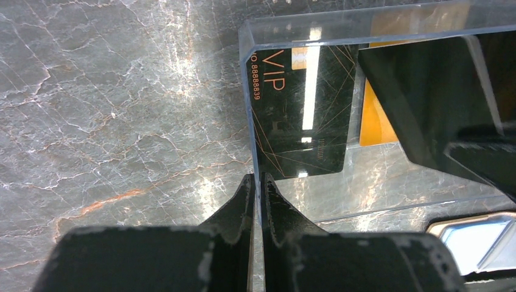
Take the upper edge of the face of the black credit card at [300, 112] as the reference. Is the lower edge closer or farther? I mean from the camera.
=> farther
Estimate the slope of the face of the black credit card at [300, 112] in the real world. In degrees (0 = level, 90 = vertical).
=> 1°
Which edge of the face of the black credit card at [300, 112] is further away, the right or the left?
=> right
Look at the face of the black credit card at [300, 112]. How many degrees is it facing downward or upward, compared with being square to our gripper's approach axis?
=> up by 16°
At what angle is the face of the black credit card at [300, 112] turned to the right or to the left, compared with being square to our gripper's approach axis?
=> right by 5°
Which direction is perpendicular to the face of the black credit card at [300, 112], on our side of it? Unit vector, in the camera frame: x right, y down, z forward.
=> (0.08, 0.56, -0.82)
